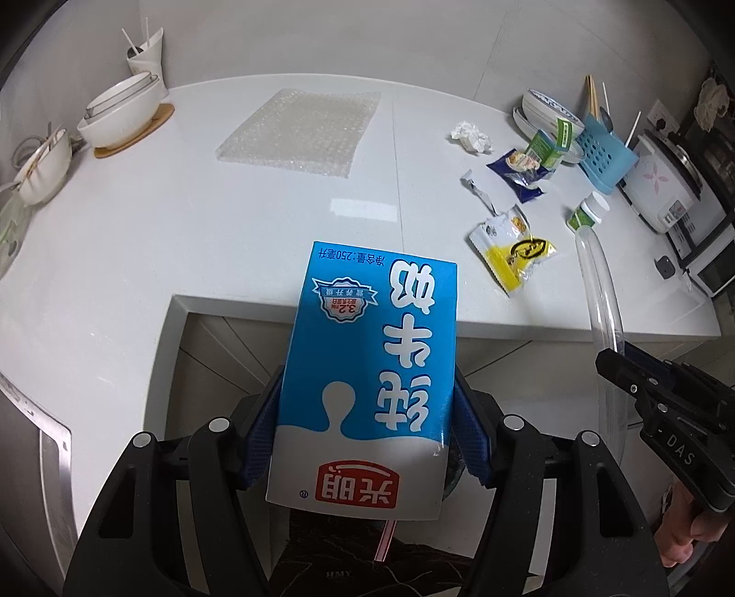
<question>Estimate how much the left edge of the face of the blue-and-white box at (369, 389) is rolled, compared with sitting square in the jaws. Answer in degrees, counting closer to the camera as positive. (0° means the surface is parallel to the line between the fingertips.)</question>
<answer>3</answer>
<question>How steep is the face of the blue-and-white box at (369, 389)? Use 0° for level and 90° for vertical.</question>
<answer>6 deg</answer>
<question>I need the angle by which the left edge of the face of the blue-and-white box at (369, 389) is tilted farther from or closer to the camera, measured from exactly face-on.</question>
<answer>5 deg closer</answer>
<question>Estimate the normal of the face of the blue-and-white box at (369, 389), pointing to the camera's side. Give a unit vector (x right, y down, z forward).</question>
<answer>x=0.08, y=-0.38, z=-0.92</answer>
